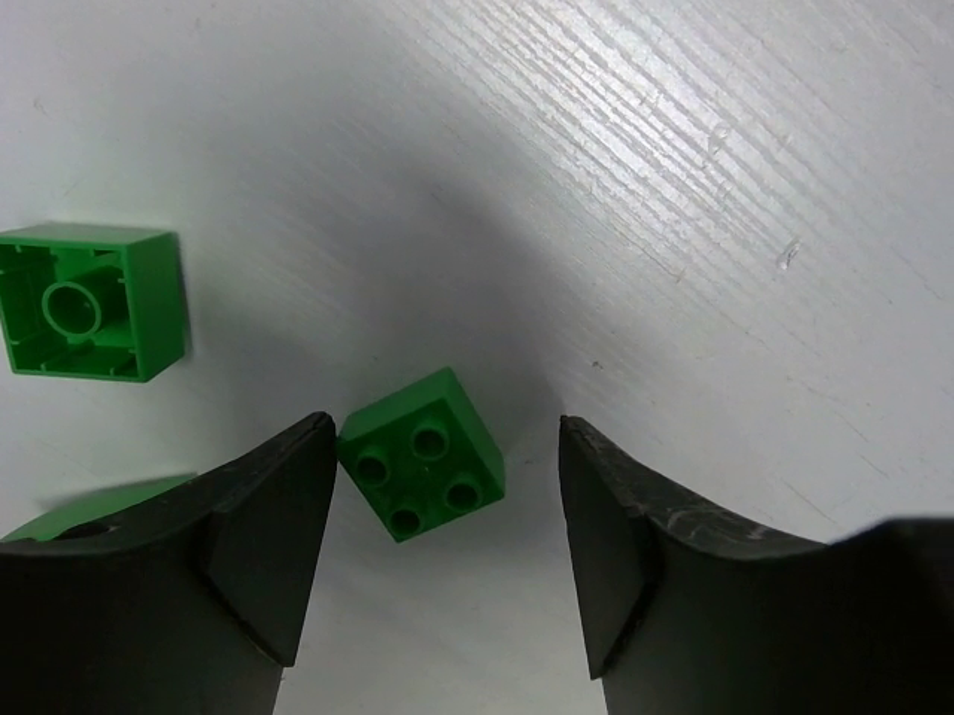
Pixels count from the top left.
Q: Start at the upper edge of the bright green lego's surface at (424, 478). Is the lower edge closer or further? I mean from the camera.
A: Further.
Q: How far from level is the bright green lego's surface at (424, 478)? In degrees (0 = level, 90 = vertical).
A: 5 degrees.
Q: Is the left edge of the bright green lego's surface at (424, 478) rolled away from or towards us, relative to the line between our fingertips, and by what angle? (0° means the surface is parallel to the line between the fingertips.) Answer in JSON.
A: {"direction": "away", "degrees": 3}
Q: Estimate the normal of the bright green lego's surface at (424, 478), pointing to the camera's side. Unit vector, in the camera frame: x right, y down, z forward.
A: x=-0.04, y=0.27, z=-0.96
